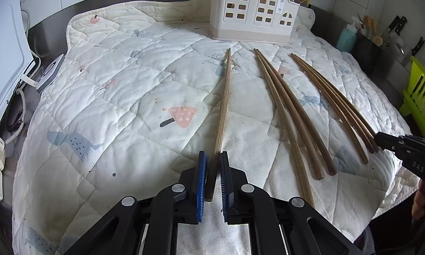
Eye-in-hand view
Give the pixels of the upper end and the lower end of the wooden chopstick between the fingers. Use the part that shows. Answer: 231,48 and 208,201
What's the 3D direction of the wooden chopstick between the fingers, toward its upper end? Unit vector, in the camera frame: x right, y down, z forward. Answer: x=0.15, y=-0.77, z=0.62
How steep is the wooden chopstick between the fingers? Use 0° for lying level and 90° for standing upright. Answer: 1 degree
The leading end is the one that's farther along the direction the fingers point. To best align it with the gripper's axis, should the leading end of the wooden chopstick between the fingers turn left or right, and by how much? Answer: turn it 10 degrees left
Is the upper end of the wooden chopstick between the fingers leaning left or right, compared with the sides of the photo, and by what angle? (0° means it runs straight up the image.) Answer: 9 degrees right
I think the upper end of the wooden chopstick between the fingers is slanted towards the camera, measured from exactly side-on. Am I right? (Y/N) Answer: N
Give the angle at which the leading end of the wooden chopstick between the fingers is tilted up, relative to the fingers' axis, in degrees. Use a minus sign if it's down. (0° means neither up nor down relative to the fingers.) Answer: 31
